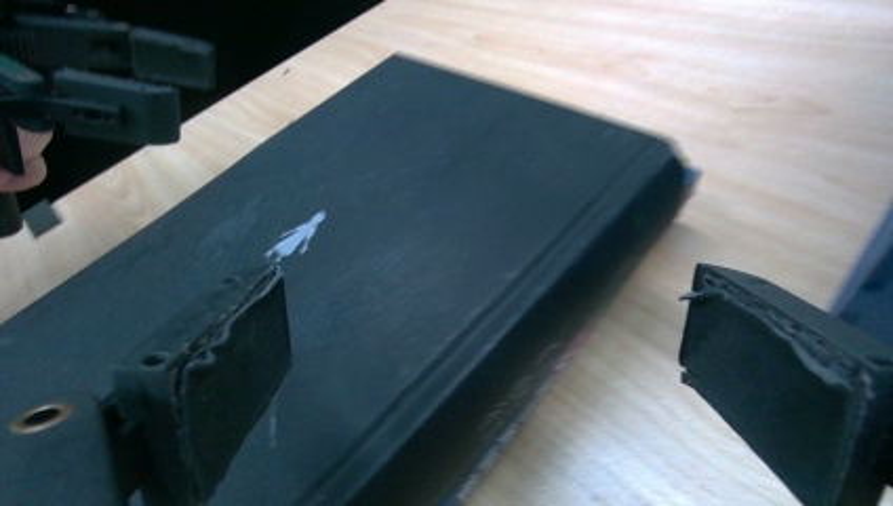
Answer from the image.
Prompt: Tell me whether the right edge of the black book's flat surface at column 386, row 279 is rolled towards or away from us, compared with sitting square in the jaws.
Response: Towards

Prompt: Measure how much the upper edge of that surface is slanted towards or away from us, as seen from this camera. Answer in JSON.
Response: {"direction": "away", "degrees": 37}

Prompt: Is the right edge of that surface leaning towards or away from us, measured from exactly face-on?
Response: Towards

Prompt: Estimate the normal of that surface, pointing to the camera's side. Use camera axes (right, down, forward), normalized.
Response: x=-0.20, y=-0.62, z=-0.76

